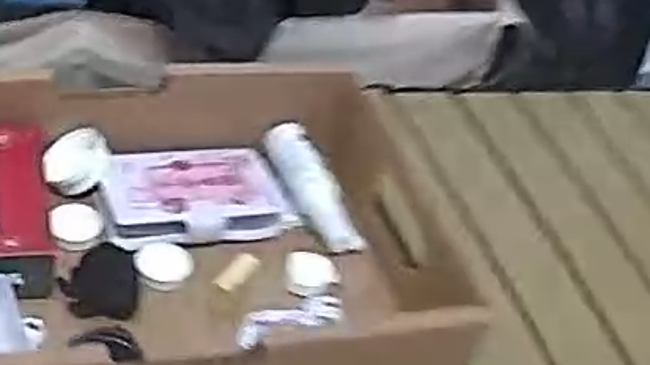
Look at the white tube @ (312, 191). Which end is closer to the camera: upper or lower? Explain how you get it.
Ends: upper (273, 127); lower (351, 256)
Axis, lower to upper (right, down, forward): (-0.46, -0.73, 0.51)
Result: the lower end

